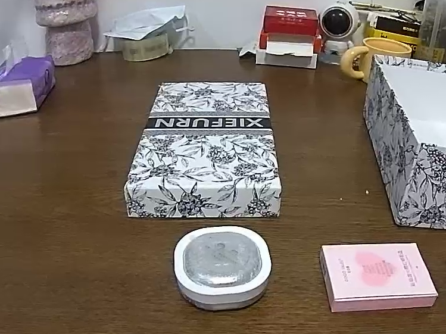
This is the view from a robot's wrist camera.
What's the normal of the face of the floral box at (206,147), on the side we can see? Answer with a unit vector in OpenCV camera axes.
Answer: x=0.00, y=-0.85, z=-0.53
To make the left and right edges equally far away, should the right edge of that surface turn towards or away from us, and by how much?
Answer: turn it away from us by 2°
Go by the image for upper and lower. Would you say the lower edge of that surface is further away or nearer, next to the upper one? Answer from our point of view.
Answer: nearer
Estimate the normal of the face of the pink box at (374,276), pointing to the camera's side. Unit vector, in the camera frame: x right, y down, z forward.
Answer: x=-0.01, y=-0.84, z=-0.55
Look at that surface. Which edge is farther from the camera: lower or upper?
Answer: the upper edge
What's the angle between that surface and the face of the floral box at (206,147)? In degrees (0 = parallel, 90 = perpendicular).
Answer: 1°
